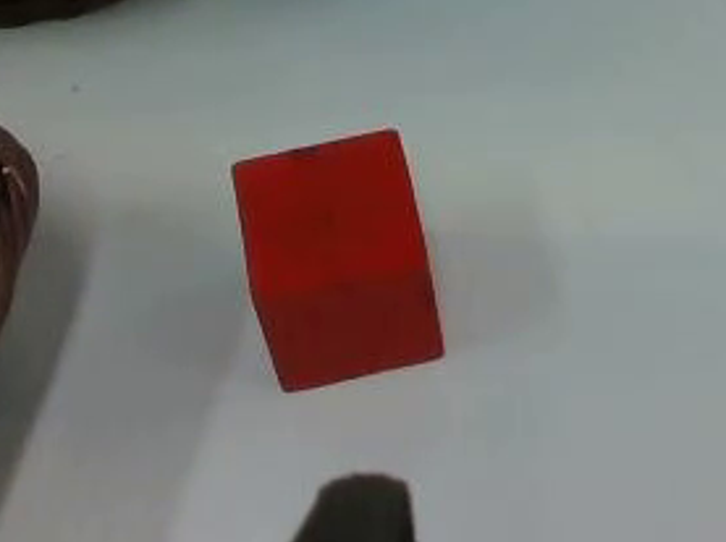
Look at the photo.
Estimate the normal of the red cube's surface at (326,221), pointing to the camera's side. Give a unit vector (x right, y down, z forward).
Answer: [-0.11, -0.56, -0.82]
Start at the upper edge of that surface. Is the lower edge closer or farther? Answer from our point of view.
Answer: closer
